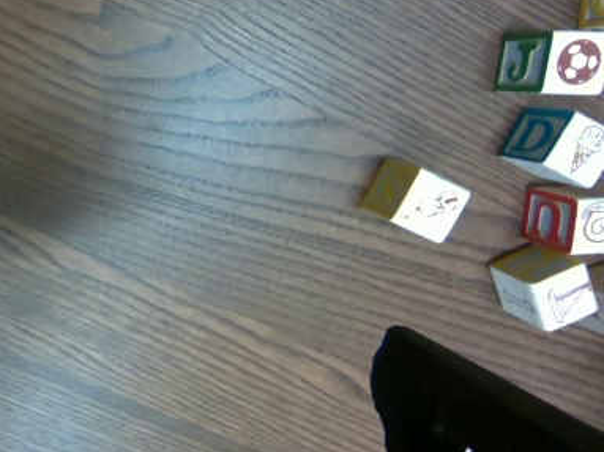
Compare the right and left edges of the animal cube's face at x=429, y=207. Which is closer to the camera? the left edge
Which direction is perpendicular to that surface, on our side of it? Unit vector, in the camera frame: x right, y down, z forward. x=0.39, y=0.29, z=-0.88
